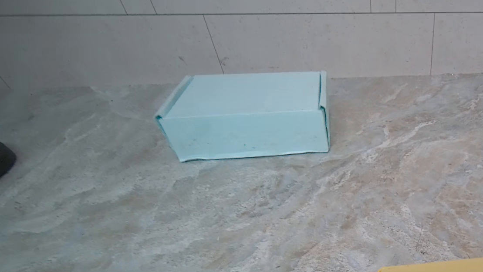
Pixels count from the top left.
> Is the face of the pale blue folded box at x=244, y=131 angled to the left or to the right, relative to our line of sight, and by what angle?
15 degrees to the left
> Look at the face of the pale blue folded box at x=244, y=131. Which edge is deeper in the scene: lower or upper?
The lower edge
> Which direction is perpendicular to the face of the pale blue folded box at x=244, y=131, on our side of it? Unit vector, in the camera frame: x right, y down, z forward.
x=-0.24, y=0.40, z=-0.89
